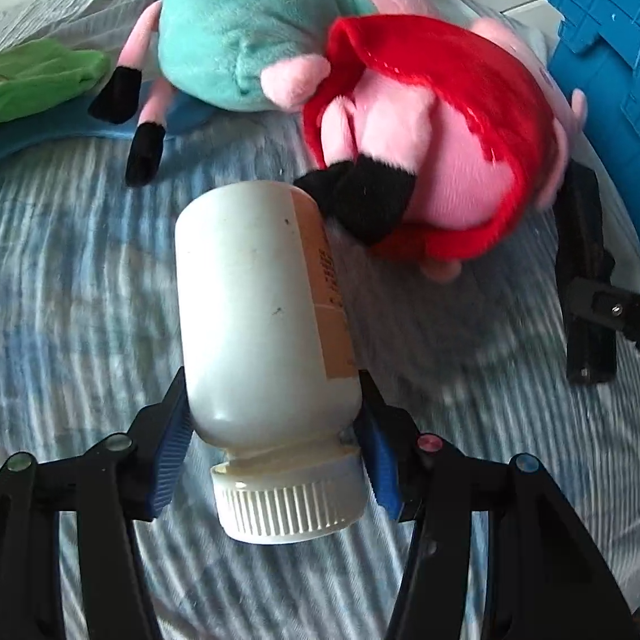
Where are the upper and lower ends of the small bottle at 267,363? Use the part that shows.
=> 242,182 and 294,542
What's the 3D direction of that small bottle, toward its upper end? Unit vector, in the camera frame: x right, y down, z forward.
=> (-0.18, -0.96, 0.20)
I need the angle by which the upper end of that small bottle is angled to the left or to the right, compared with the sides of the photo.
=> 8° to the left
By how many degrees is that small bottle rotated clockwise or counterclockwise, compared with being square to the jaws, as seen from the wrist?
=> 10° counterclockwise
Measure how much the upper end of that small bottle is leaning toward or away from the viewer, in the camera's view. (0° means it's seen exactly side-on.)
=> 8° away from the viewer
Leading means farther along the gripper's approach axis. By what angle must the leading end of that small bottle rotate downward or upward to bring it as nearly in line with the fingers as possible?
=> Turn it 55° downward
